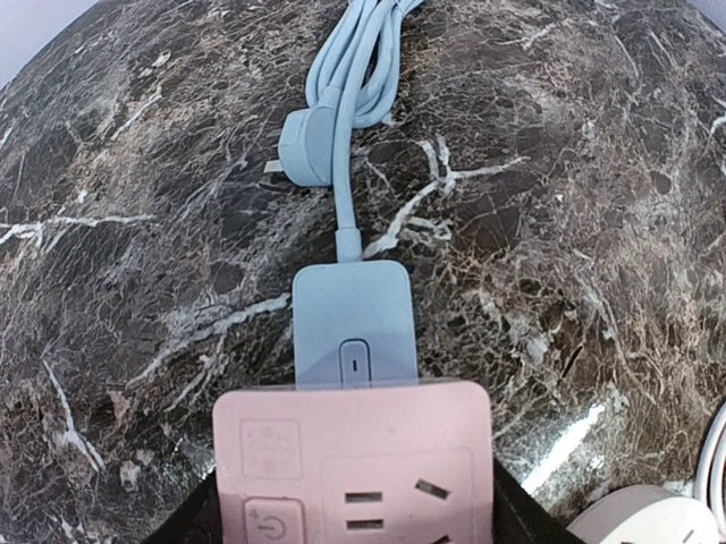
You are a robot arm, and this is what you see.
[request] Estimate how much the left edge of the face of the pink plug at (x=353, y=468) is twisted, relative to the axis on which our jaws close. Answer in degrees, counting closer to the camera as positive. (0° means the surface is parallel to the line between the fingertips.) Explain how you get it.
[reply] Normal (right, down, forward): [0.02, -0.23, -0.97]
Line between the fingertips: [1.00, -0.02, 0.01]
Result: 1
